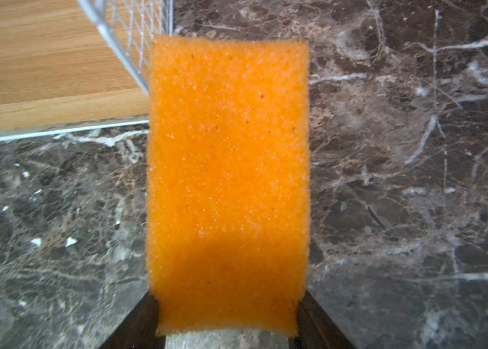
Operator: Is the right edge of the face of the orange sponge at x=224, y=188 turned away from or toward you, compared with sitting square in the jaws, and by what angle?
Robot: toward me by 2 degrees
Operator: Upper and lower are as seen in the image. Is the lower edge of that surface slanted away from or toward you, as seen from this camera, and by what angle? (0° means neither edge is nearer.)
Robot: toward me by 3 degrees
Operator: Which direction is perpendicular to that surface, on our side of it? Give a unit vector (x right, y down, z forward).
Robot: x=0.07, y=-0.11, z=-0.99
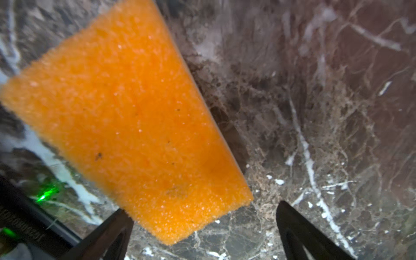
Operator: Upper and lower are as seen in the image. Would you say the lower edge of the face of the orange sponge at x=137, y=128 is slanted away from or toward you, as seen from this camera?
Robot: away from me
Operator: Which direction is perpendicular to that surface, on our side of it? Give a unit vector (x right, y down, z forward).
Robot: x=0.18, y=0.40, z=-0.90
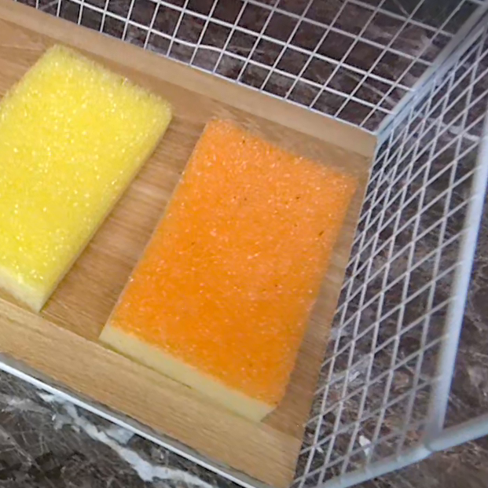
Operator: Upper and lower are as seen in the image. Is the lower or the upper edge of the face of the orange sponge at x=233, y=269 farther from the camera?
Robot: the upper edge
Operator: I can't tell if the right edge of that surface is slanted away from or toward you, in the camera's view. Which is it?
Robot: away from me
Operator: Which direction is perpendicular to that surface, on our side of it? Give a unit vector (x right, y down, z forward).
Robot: x=0.39, y=-0.56, z=-0.73
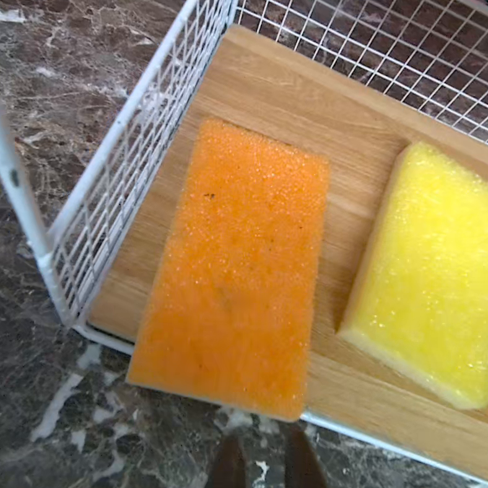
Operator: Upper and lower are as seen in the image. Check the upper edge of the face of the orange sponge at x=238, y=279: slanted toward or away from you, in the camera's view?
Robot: away from me
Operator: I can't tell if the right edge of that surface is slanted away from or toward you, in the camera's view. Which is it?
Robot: away from me
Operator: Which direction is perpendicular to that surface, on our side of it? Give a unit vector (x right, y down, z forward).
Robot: x=0.23, y=-0.38, z=-0.90
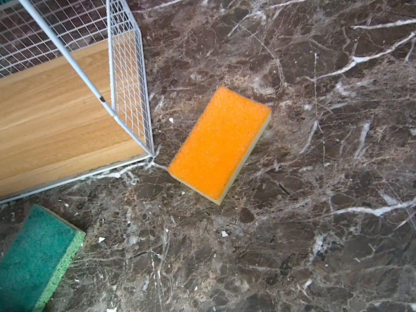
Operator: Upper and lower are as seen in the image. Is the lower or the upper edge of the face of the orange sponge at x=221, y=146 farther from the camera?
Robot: the upper edge
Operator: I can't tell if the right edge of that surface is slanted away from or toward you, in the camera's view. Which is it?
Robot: toward me
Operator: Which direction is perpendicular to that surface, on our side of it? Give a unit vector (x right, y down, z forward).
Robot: x=-0.23, y=-0.44, z=-0.87
